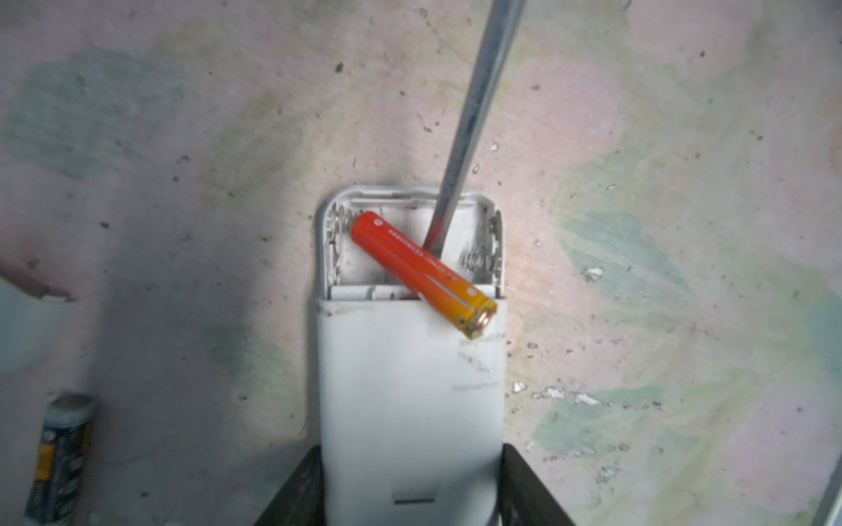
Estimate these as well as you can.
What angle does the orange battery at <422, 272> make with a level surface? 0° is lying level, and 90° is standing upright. 24 degrees.
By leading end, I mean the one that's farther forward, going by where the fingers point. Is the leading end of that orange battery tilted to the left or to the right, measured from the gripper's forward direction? To the left.
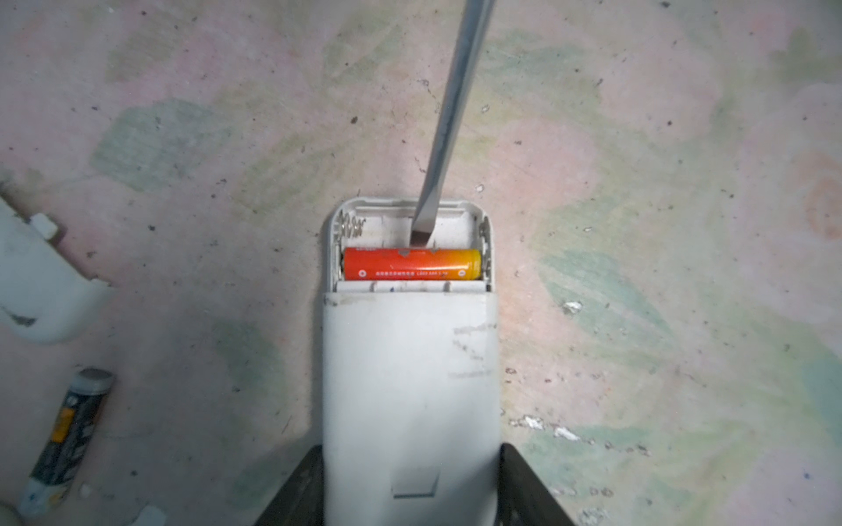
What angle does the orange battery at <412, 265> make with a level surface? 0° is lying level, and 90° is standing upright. 3 degrees.
